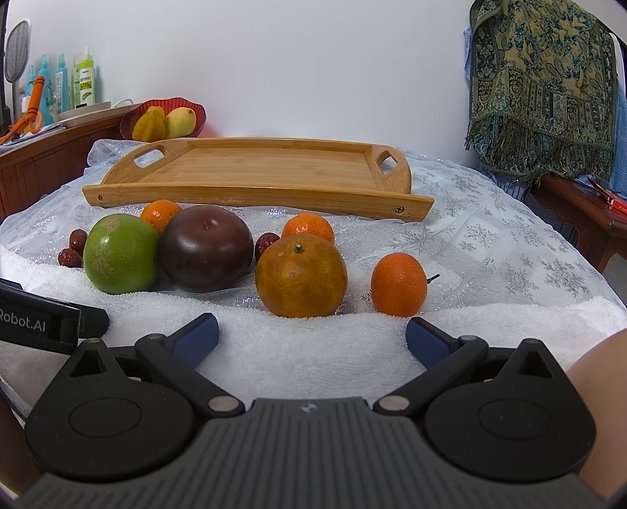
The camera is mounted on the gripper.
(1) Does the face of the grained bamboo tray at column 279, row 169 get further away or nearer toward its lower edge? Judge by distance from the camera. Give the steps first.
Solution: Normal (right, down, forward): x=0.05, y=-0.85, z=-0.52
Result: Nearer
